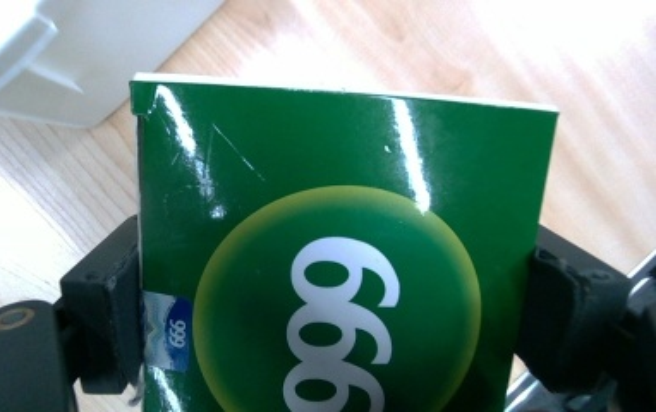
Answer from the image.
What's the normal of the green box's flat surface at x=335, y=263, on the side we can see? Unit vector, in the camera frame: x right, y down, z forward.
x=0.11, y=0.18, z=-0.98
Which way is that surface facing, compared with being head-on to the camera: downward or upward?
down
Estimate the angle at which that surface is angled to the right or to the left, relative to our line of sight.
8 degrees right
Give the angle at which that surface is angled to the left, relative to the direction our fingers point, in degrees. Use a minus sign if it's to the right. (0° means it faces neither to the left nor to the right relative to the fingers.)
-1
